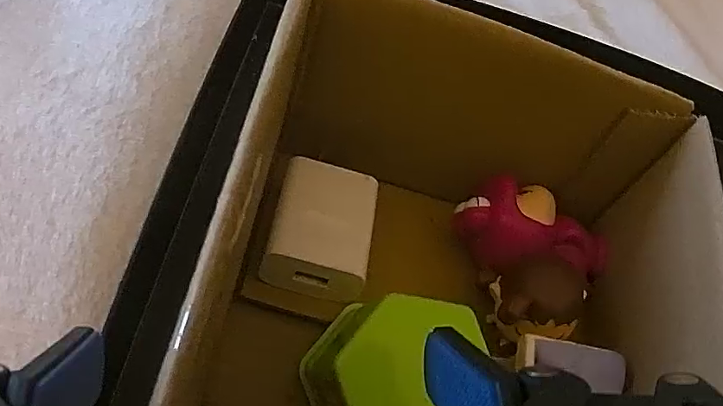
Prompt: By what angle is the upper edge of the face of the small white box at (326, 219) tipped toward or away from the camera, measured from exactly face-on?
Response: 36° away

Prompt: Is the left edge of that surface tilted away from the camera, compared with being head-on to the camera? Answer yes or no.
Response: no

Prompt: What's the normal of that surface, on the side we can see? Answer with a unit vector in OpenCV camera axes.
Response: x=0.28, y=-0.59, z=-0.76

